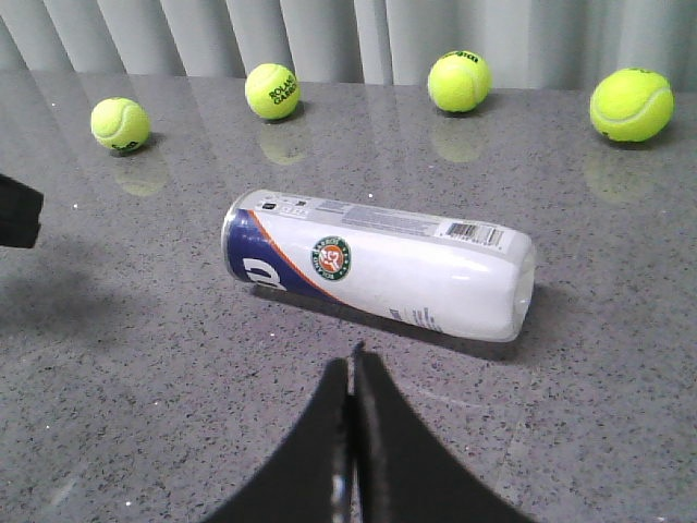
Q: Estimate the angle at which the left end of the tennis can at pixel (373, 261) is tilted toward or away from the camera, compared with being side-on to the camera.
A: 25 degrees away.
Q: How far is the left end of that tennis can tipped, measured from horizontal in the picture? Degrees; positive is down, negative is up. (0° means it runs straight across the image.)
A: -12
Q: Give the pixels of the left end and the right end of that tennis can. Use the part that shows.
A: (222, 229) and (531, 294)
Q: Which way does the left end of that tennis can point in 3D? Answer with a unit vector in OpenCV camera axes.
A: (-0.88, -0.19, 0.43)
